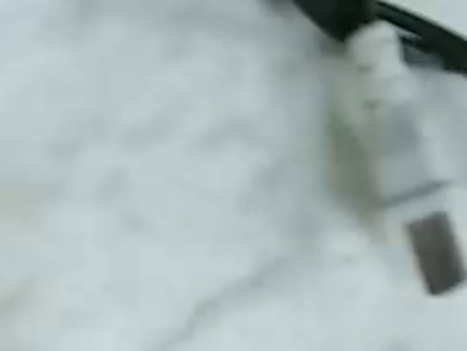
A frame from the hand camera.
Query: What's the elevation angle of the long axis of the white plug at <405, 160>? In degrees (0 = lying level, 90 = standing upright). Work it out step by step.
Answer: Ends: upper <361, 27>; lower <448, 292>
Axis, lower to upper (right, down, forward): x=-0.35, y=-0.94, z=0.05
Up: x=0.42, y=-0.20, z=-0.88
Result: 0°
